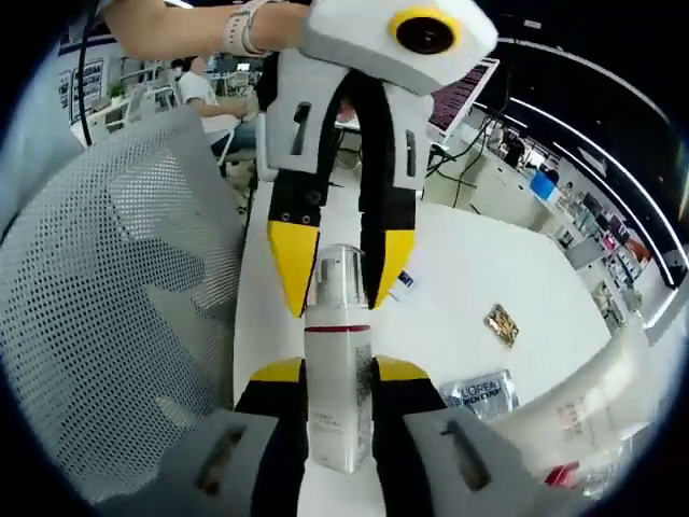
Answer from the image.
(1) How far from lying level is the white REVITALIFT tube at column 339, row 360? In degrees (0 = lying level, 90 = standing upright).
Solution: 24°
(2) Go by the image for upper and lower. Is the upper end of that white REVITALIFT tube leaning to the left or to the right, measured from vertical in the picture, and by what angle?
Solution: 0°
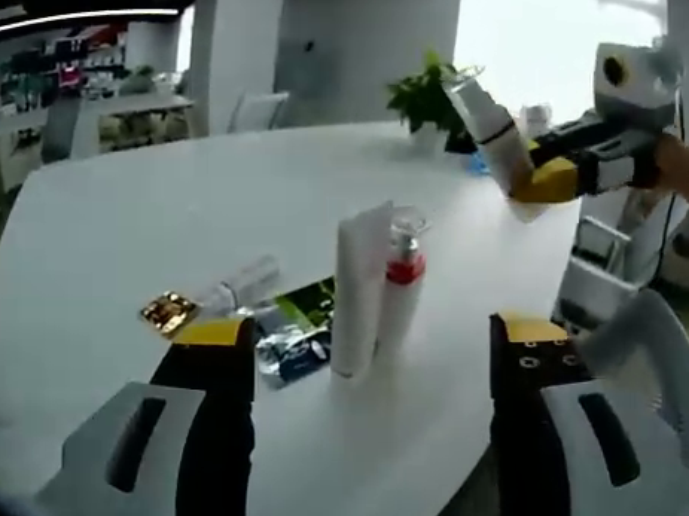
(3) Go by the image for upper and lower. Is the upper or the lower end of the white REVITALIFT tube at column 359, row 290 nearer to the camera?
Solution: Upper
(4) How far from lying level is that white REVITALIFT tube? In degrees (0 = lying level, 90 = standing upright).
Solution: 87°
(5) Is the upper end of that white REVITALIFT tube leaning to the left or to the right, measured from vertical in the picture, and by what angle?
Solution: Right by 6°
